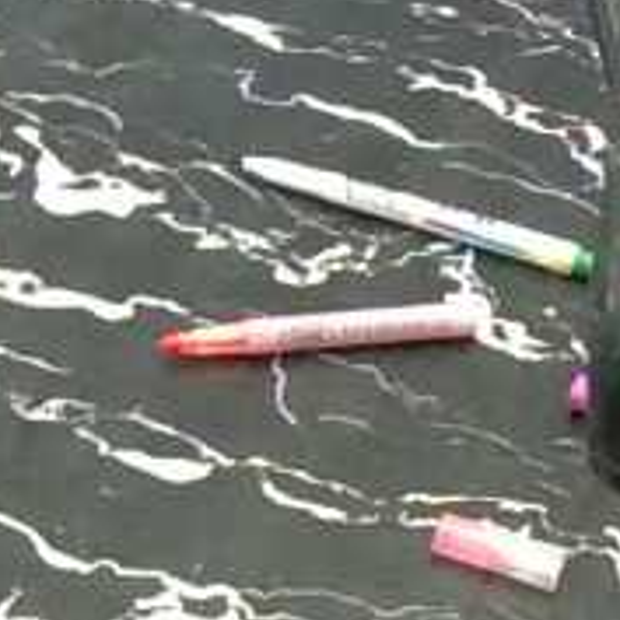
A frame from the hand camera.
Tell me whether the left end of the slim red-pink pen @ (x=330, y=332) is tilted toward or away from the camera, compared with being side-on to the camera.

toward

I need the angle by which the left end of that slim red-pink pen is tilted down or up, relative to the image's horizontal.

5° down

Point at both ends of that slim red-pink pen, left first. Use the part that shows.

(x=159, y=346) and (x=492, y=319)

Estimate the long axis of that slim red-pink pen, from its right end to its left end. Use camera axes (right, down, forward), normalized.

(-0.98, 0.10, -0.18)

